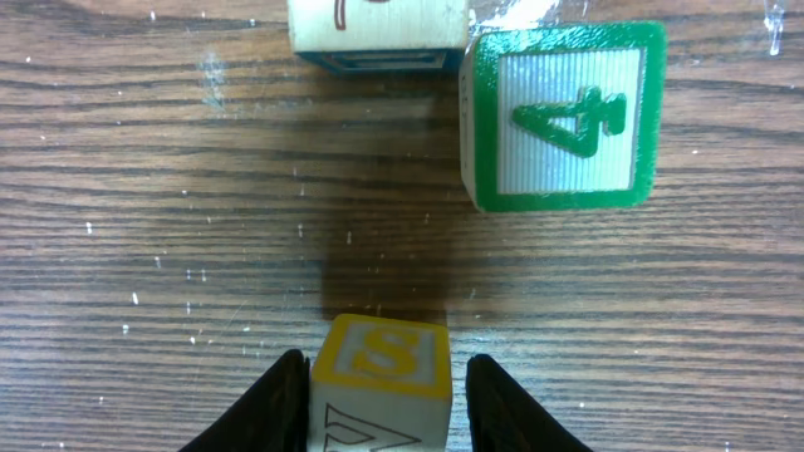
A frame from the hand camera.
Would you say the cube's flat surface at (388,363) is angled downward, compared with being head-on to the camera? No.
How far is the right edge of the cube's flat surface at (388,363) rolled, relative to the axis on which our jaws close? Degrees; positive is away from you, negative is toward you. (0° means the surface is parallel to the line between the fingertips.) 5
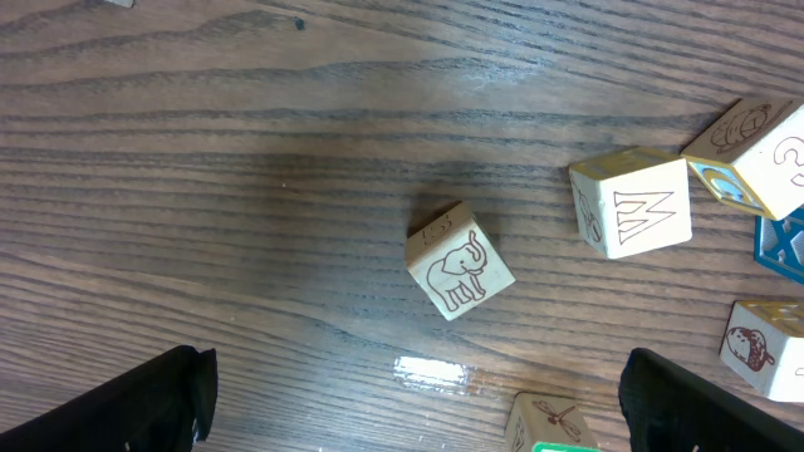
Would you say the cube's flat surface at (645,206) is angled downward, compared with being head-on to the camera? Yes.
